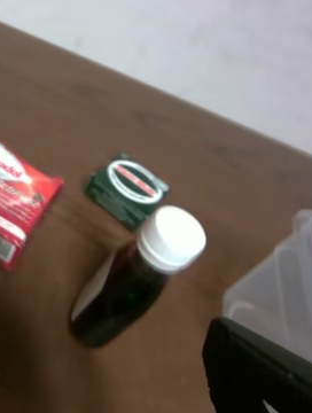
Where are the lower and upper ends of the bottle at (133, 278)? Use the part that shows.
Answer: (77, 339) and (191, 215)
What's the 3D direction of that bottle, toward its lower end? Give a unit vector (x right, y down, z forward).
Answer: [-0.54, 0.70, 0.47]
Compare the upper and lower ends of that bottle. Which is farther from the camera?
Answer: lower
